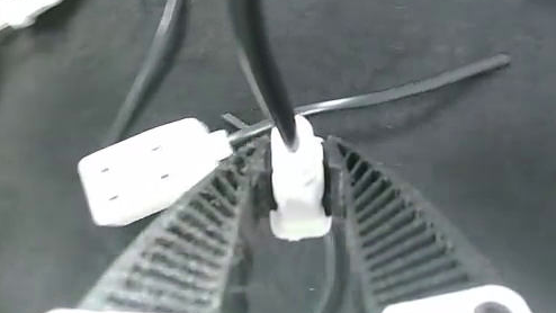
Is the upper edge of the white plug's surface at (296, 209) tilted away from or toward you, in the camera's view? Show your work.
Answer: Normal (right, down, forward): (0.00, 0.65, -0.76)
Result: toward
